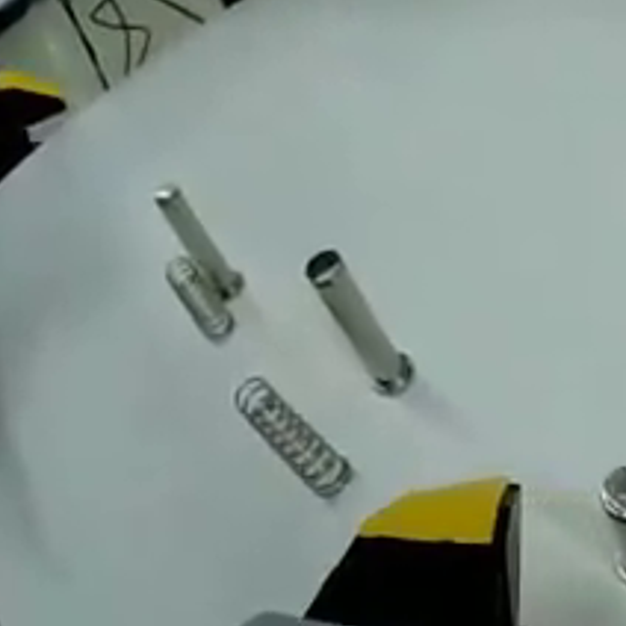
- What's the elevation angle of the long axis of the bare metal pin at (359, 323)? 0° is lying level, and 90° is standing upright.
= 89 degrees
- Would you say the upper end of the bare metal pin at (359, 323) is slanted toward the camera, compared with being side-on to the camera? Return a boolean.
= true
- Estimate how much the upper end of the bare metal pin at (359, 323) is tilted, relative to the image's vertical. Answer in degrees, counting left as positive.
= 33
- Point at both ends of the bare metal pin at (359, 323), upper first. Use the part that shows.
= (316, 254) and (404, 390)
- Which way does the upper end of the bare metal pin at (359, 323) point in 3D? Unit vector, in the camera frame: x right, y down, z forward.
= [-0.43, -0.60, -0.67]
